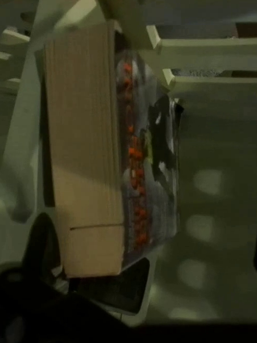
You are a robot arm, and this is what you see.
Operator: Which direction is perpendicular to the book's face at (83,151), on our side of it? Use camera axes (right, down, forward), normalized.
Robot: (-0.18, -0.15, -0.97)
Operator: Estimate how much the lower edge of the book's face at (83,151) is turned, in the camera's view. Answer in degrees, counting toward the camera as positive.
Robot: 12
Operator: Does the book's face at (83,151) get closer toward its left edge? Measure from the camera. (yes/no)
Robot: No.
